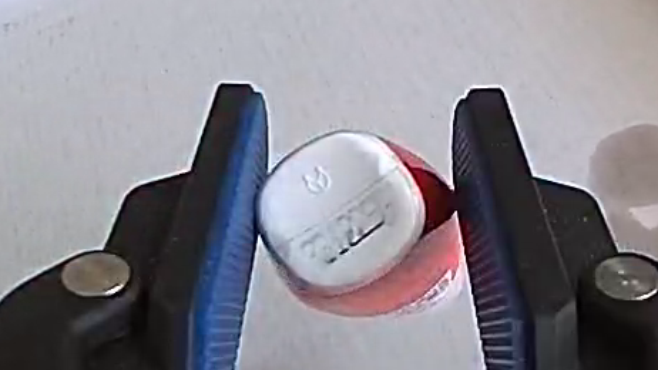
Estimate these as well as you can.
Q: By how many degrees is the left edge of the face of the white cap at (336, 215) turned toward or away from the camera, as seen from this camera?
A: away by 6 degrees
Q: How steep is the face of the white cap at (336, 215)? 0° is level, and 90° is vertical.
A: 22 degrees
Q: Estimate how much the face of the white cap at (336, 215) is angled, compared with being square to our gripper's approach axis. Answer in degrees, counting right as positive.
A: -7
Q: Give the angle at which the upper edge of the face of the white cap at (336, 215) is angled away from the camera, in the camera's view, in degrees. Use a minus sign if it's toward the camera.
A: 6
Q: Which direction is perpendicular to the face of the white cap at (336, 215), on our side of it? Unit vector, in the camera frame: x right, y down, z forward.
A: [-0.11, -0.14, -0.98]
